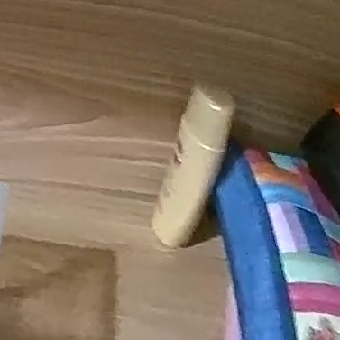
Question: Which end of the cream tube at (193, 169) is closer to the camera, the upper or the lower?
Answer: upper

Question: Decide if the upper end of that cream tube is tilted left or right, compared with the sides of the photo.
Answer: right

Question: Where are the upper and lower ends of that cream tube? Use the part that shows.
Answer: (212, 86) and (168, 250)

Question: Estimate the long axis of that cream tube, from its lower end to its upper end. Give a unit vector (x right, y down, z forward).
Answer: (0.23, -0.82, -0.52)

